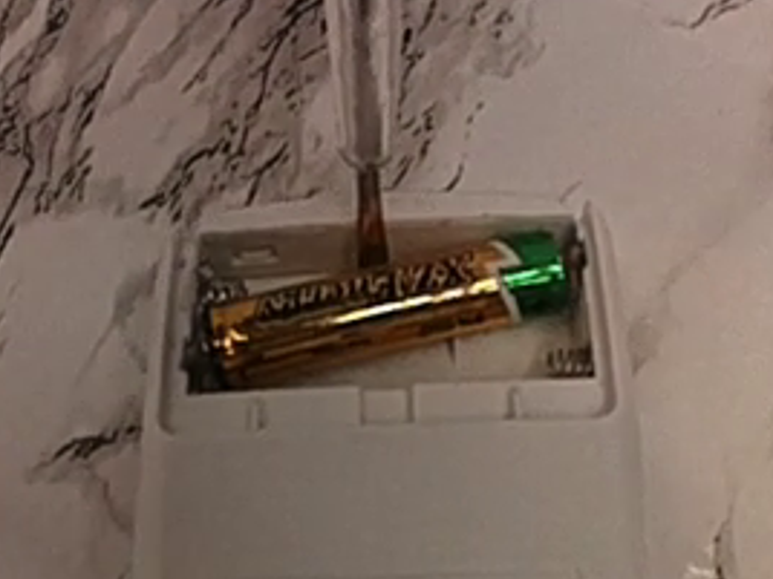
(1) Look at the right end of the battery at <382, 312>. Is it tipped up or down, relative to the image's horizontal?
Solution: up
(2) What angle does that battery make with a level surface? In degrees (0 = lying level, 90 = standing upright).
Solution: 15 degrees
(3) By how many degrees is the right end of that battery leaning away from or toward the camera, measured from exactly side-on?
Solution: away from the camera by 6 degrees
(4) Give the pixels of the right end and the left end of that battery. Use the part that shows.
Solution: <576, 267> and <189, 362>
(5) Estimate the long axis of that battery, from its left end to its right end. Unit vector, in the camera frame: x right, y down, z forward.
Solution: (0.97, -0.24, 0.11)
